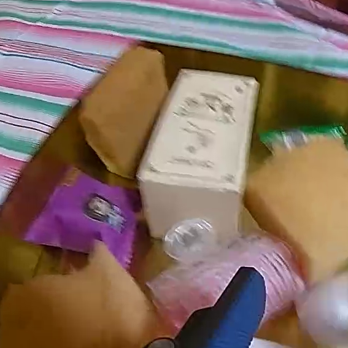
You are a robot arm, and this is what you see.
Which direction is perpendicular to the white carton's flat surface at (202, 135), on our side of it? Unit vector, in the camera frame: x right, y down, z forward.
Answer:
[-0.05, -0.67, -0.74]
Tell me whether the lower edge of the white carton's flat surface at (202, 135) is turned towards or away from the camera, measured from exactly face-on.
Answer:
towards
